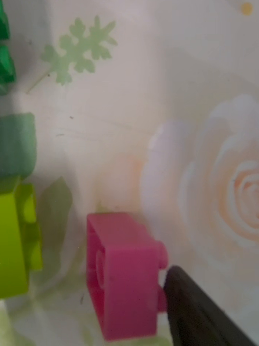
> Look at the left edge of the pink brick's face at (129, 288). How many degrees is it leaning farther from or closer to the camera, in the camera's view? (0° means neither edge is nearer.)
20° closer
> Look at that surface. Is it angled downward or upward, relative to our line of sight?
down
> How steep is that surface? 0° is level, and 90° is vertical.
2°
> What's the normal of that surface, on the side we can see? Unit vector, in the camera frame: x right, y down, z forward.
x=0.32, y=0.19, z=-0.93
